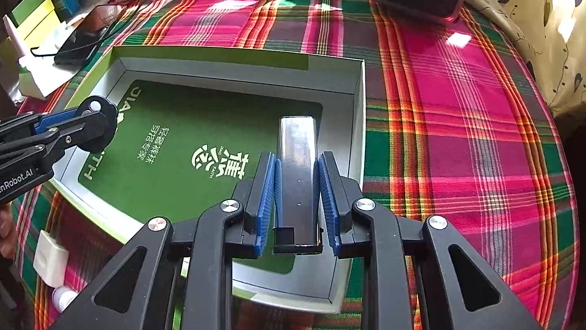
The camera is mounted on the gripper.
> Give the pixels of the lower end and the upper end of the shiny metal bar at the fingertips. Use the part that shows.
[299, 254] and [297, 116]
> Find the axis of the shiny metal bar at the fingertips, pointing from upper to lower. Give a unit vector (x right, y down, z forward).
(0.01, 0.94, -0.34)
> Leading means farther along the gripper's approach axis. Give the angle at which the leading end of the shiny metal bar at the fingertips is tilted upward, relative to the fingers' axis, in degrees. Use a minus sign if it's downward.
39
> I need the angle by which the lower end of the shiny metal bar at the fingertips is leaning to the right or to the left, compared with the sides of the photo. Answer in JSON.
{"direction": "right", "degrees": 1}
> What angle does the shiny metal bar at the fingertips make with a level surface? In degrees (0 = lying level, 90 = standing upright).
4 degrees.
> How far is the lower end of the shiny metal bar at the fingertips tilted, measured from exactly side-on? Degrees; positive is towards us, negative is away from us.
16
